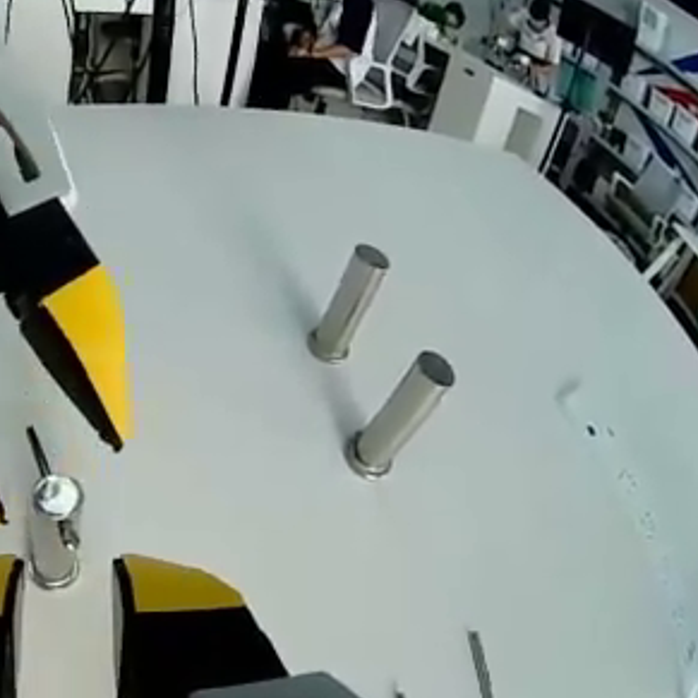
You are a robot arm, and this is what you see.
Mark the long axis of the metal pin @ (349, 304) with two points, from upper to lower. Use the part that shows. (376, 249) and (320, 357)
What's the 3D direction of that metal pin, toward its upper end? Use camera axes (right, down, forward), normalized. (0.44, -0.68, -0.59)
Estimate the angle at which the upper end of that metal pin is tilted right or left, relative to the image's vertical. 28 degrees right.
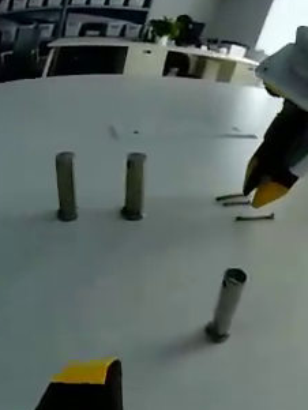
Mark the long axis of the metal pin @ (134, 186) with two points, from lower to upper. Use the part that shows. (133, 220) and (137, 152)
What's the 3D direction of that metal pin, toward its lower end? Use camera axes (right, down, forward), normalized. (-0.07, 0.84, 0.54)
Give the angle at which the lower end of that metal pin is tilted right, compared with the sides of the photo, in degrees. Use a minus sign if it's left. -4
